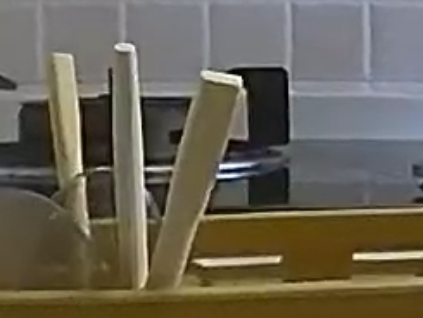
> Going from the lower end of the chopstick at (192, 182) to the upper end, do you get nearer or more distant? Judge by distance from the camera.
Nearer
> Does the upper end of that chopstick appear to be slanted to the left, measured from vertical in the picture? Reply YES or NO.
NO
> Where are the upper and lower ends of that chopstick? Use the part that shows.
(228, 75) and (156, 290)
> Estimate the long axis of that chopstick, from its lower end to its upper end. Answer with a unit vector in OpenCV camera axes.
(0.27, -0.79, -0.54)
